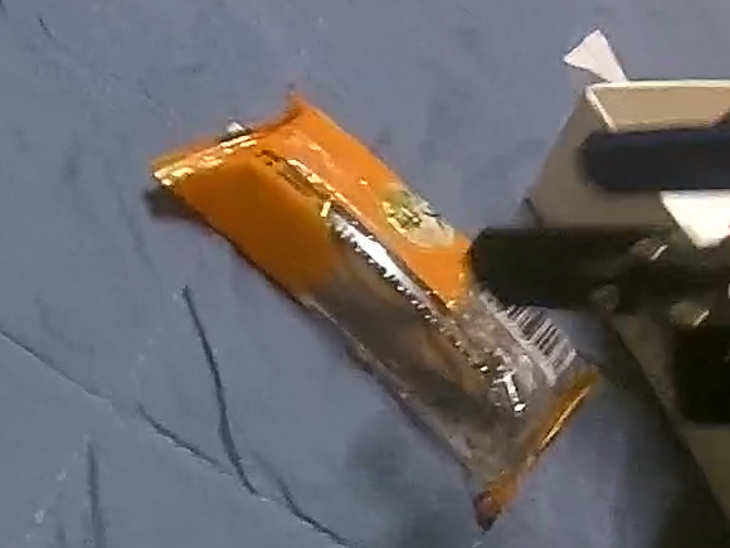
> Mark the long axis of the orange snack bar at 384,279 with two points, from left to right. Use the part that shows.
200,111 and 557,457
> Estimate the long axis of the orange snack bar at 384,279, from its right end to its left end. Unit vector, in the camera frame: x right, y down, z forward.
(-0.73, -0.68, 0.07)
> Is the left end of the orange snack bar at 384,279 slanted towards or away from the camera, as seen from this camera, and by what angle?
3° away from the camera.
